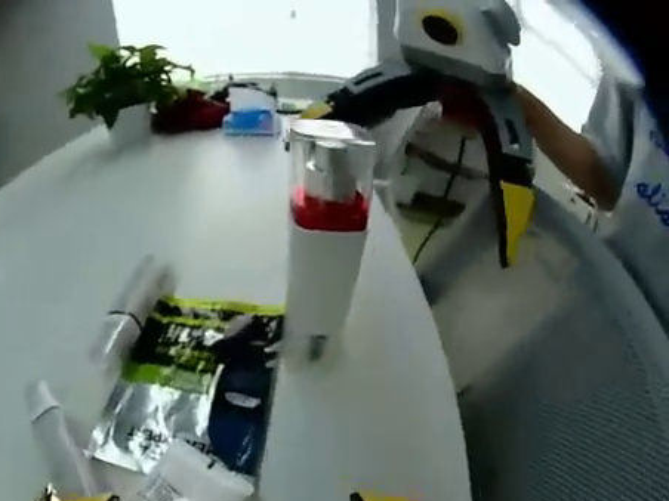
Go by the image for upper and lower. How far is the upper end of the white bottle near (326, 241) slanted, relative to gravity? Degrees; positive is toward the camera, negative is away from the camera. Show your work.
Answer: Ends: upper (333, 121); lower (309, 364)
Axis, lower to upper (right, down, forward): x=0.13, y=-0.85, z=-0.50
Up: x=0.15, y=-0.83, z=-0.54
Result: -3
